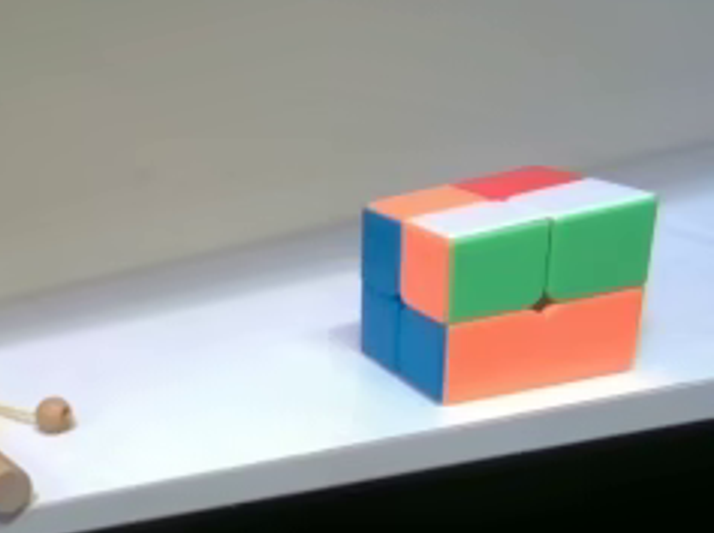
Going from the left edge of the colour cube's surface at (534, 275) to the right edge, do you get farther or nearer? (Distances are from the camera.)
Farther
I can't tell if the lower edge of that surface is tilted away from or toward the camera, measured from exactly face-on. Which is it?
Away
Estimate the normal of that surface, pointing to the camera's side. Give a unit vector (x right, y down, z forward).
(0.37, 0.29, -0.88)
